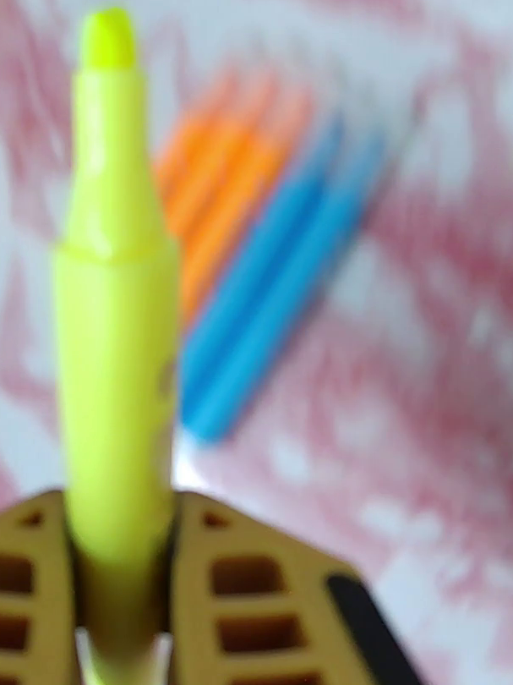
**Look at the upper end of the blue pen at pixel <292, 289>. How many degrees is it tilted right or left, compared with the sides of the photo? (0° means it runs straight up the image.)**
right by 32 degrees

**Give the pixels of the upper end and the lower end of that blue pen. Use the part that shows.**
<379, 135> and <194, 437>

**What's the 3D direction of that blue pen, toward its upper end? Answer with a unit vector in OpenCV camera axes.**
(0.54, -0.84, -0.10)

